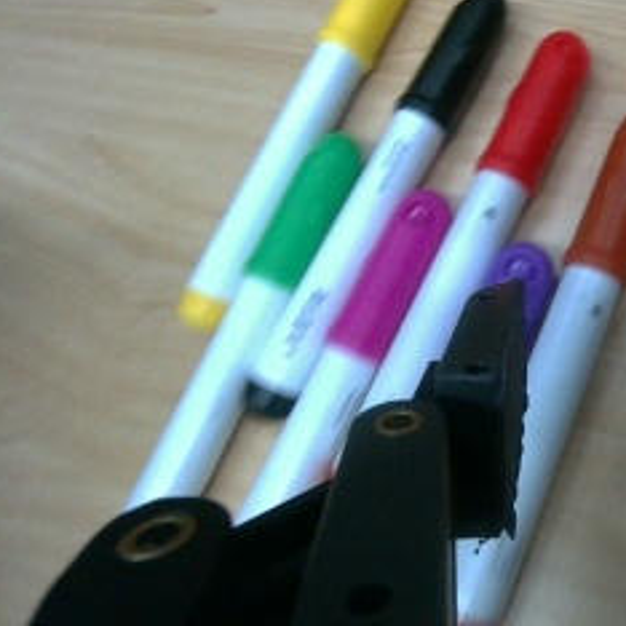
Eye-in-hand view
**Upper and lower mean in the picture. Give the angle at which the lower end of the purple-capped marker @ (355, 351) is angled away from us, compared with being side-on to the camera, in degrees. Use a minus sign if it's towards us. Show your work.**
Ends: lower (265, 529); upper (435, 193)
Axis, upper to lower (right, down, forward): [-0.44, 0.90, 0.02]
Result: 3

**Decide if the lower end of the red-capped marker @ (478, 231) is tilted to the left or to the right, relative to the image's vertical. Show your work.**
Ends: lower (378, 417); upper (582, 39)
Result: left

